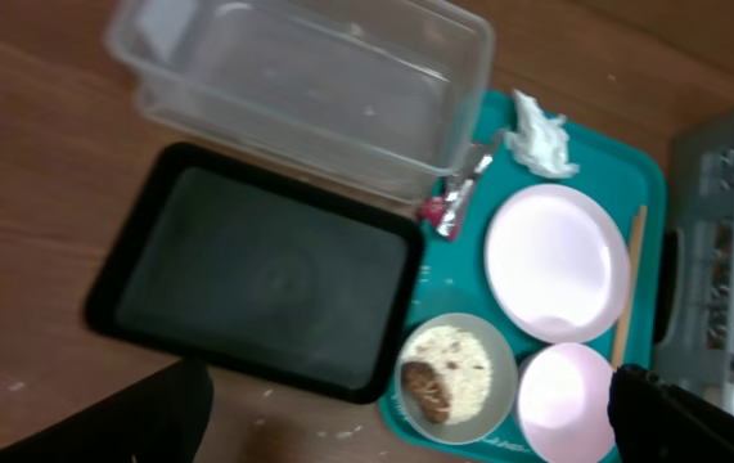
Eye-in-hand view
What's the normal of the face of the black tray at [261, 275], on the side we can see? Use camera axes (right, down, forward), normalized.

[0.15, -0.22, -0.97]

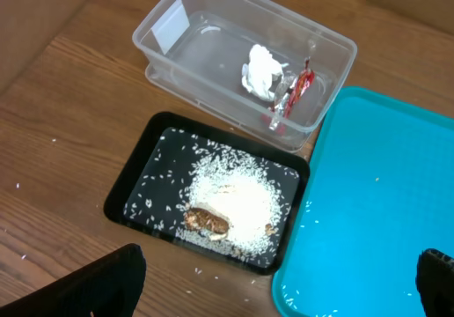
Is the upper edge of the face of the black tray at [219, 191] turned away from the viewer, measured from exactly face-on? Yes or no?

Yes

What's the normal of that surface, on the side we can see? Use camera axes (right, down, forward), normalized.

[-0.09, -0.33, -0.94]

